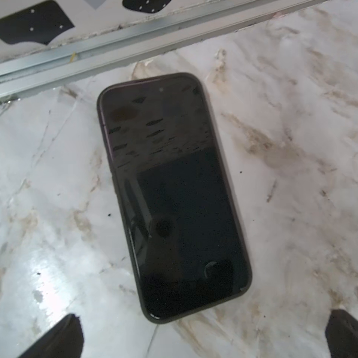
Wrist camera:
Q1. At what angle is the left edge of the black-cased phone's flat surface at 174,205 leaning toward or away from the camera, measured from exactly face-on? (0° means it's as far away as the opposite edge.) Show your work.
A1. Normal (right, down, forward): x=0.07, y=-0.19, z=-0.98
Result: Toward by 3 deg

